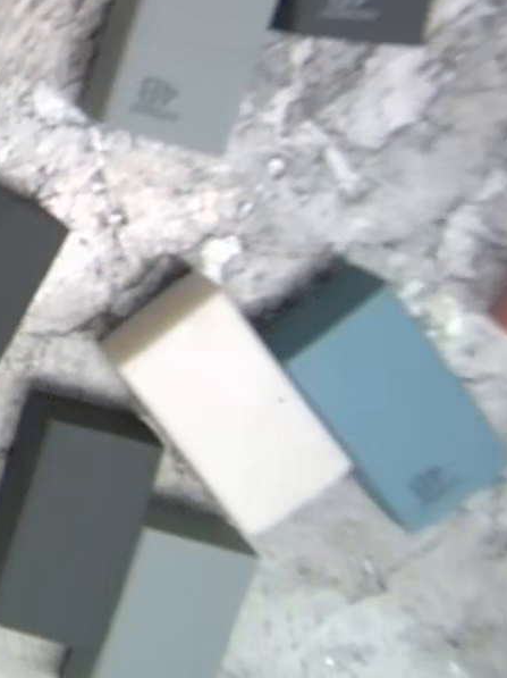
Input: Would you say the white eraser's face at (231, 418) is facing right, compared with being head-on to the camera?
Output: yes
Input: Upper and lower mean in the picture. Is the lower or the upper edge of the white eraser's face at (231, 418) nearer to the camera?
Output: the upper edge
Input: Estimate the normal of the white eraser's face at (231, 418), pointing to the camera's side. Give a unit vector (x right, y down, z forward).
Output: [0.53, 0.42, -0.74]
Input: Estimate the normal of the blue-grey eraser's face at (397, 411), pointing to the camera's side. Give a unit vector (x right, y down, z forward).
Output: [0.53, 0.42, -0.74]
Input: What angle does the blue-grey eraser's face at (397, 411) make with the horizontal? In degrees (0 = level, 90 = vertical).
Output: 1 degree
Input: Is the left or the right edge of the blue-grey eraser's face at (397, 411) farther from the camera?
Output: the right edge
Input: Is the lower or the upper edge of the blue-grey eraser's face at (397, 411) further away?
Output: the lower edge
